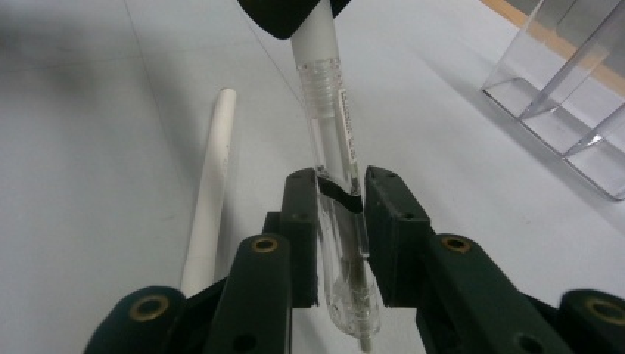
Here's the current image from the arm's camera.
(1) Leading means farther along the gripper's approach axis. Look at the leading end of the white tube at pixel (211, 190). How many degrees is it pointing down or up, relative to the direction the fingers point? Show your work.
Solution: Ends: upper (228, 88); lower (194, 297)
Axis, lower to upper (right, down, forward): (-0.06, -0.80, 0.60)
Fingers: (-0.01, -0.31, 0.95)
Result: 35° up
